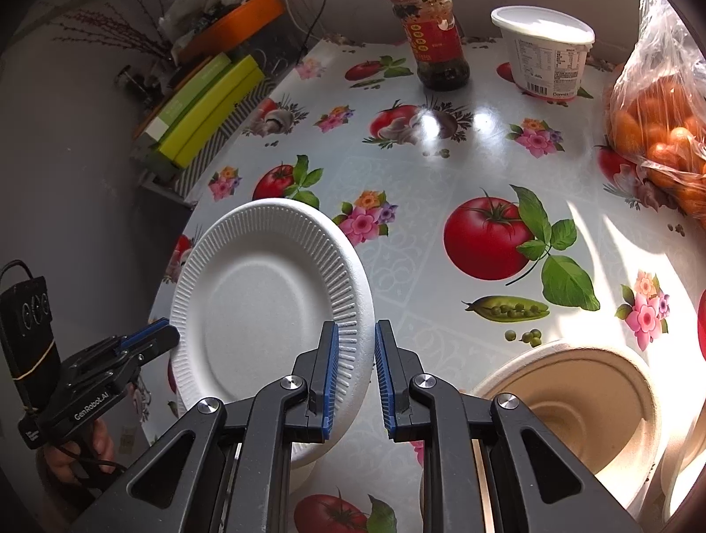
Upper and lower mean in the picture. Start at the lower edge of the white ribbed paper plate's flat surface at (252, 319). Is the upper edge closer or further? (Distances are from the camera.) further
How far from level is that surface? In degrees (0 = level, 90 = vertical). 8 deg
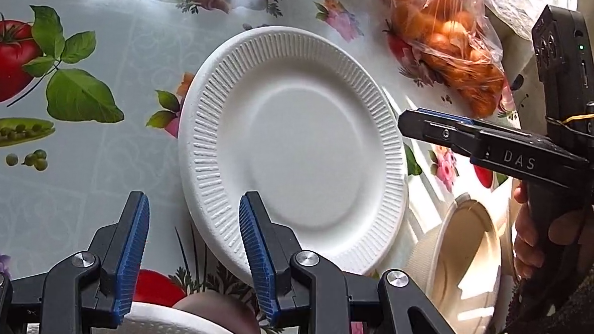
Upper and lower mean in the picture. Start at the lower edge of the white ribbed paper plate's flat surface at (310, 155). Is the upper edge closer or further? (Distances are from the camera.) further
